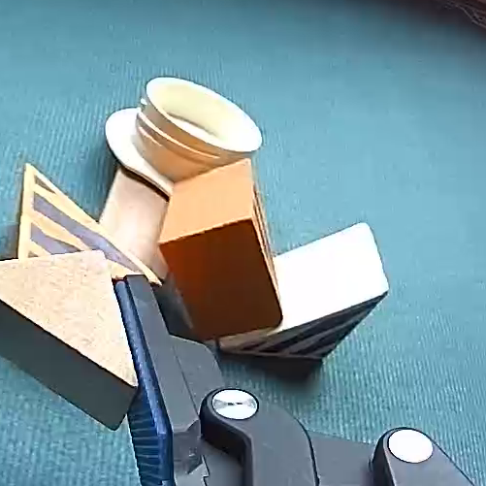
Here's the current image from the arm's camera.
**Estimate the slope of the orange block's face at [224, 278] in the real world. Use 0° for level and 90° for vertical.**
71 degrees

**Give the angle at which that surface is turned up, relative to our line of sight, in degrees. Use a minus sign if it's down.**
-32

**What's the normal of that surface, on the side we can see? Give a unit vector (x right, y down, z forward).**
x=0.00, y=0.49, z=-0.87

